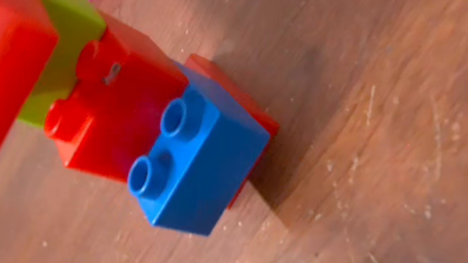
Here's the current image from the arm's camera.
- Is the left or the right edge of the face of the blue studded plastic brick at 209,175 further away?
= right
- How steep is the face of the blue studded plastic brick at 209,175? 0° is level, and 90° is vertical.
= 88 degrees
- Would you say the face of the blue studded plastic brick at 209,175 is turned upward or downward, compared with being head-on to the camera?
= down
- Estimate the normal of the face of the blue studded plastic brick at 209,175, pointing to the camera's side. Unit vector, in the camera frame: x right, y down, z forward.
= [0.49, 0.46, -0.74]
